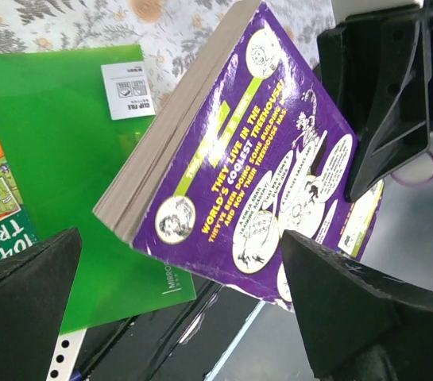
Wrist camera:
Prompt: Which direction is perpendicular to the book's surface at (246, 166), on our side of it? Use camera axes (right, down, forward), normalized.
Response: [0.64, 0.20, -0.74]

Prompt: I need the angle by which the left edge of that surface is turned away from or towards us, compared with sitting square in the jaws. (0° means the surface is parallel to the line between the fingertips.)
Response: Towards by 34 deg.

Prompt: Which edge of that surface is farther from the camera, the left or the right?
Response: Right.

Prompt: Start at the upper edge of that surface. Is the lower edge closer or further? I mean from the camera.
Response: Further.

